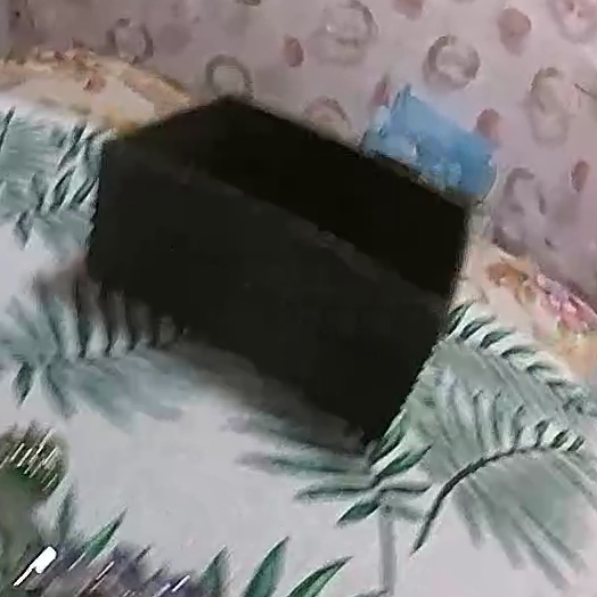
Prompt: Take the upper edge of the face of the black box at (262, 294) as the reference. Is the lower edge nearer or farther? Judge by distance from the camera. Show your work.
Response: Normal (right, down, forward): [-0.36, 0.37, -0.86]
Result: Farther.

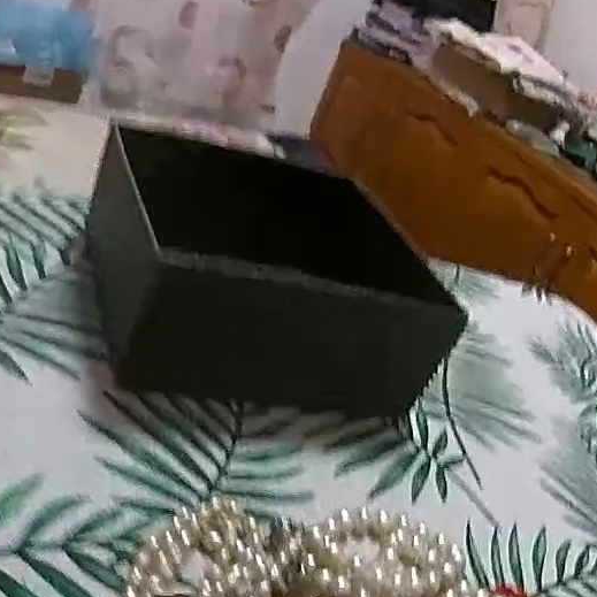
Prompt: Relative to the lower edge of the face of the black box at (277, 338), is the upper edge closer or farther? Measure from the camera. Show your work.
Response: Normal (right, down, forward): [0.26, 0.57, -0.78]
Result: Closer.

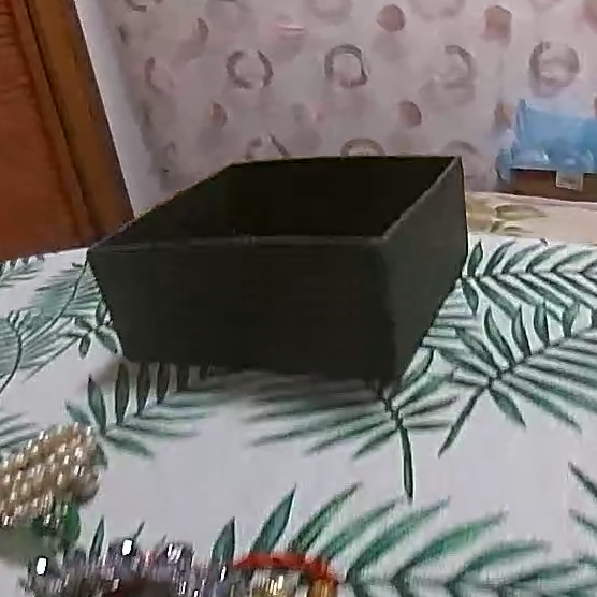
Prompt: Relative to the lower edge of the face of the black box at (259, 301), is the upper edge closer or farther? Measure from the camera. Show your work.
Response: Normal (right, down, forward): [-0.43, 0.46, -0.78]
Result: Closer.

